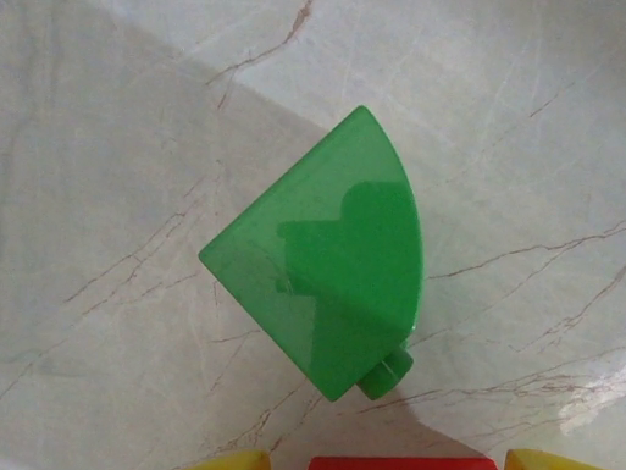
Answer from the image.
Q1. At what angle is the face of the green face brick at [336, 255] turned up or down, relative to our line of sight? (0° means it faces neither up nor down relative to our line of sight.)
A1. 0°

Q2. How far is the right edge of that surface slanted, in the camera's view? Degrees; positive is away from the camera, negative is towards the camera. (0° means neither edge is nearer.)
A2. -5

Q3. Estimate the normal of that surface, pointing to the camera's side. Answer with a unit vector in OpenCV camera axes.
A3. (-0.13, -0.03, -0.99)

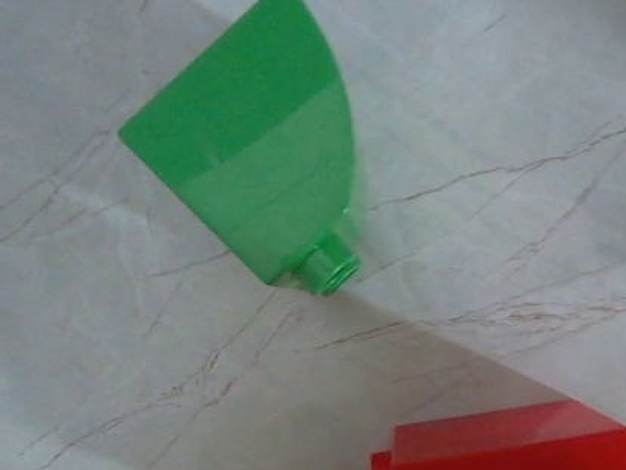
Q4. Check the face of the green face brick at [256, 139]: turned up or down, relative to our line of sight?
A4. up

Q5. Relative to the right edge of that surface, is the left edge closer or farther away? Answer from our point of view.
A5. farther away

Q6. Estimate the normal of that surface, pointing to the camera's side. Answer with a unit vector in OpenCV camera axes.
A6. (-0.11, -0.09, -0.99)

